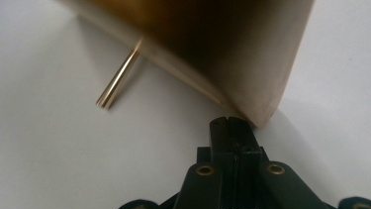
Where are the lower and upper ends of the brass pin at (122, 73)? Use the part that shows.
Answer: (101, 107) and (143, 39)
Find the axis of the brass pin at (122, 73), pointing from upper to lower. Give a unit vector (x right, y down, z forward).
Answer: [-0.37, 0.84, -0.39]
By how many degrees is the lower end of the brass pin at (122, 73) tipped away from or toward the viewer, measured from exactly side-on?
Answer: 23° toward the viewer
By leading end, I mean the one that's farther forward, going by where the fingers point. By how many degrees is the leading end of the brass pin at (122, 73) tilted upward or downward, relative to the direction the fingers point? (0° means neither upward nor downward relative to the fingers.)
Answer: 49° upward
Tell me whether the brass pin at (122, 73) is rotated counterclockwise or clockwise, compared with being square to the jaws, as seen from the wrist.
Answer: clockwise
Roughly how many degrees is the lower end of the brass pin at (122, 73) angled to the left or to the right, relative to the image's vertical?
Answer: 31° to the left
